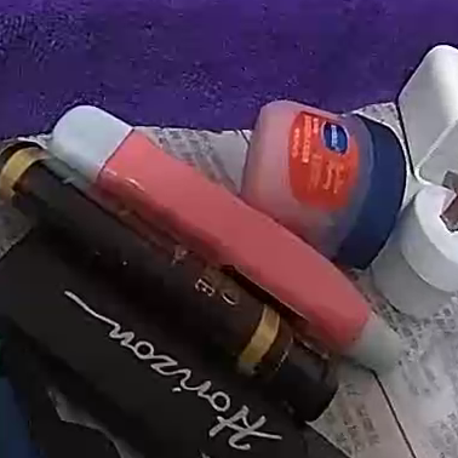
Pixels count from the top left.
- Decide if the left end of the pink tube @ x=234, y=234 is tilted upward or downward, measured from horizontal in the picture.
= upward
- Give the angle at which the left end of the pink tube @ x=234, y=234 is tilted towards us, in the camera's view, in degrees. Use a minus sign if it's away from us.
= 3
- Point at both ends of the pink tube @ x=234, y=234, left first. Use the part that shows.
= x=60, y=119 and x=400, y=356
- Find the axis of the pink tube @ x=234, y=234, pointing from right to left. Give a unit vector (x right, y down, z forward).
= x=-0.83, y=-0.55, z=-0.04
